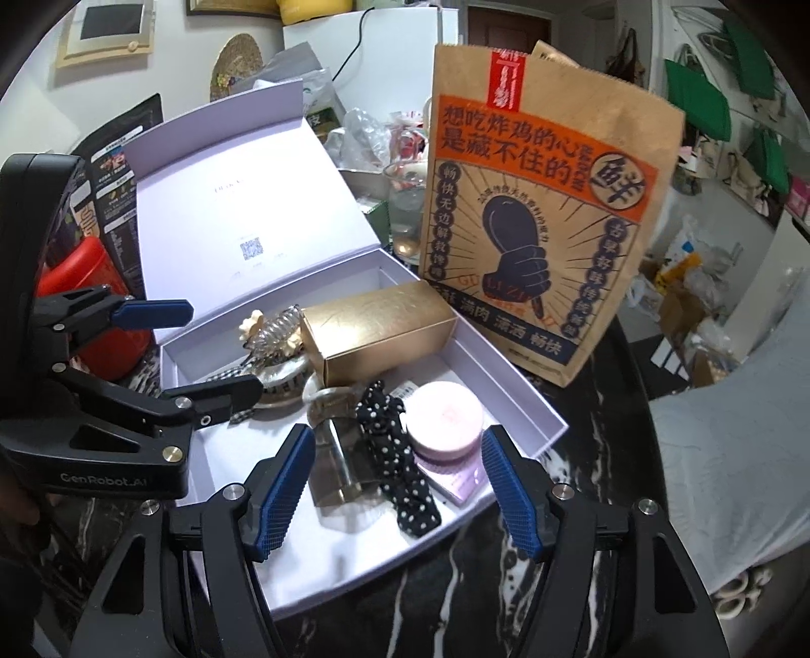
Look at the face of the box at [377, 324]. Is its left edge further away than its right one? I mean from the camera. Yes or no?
No
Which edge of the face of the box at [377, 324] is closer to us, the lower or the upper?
Lower
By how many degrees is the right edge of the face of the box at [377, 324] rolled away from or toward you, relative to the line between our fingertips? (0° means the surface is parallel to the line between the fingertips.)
12 degrees away
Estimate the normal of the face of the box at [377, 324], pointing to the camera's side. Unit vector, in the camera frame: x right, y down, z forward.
(0.23, -0.65, -0.73)
